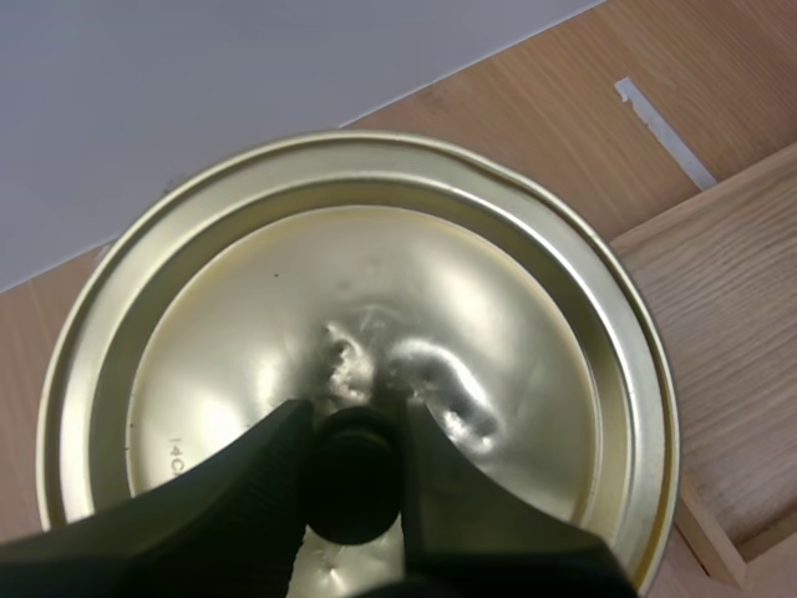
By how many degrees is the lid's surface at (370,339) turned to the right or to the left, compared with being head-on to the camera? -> 3° left.
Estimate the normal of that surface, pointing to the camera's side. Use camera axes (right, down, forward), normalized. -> (0.00, -0.06, -1.00)
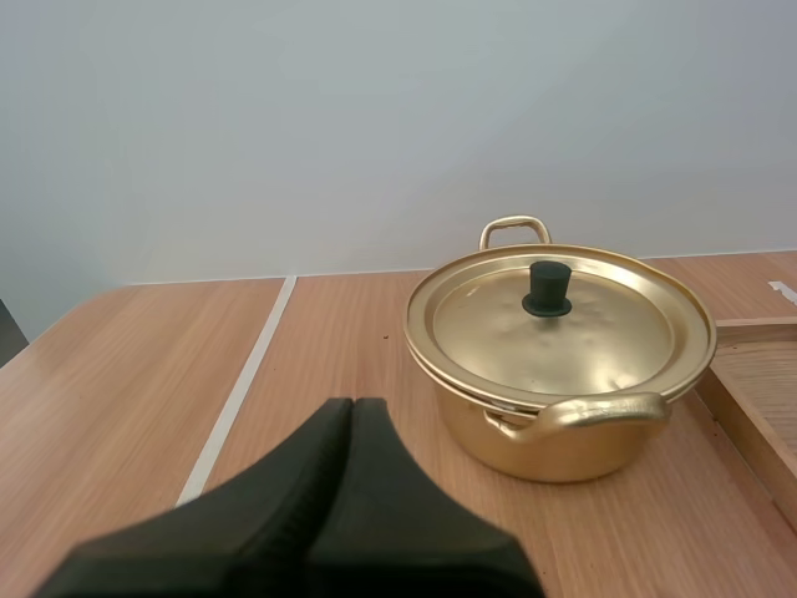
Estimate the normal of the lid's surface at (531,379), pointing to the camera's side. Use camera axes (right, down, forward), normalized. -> (-0.10, -0.85, -0.51)
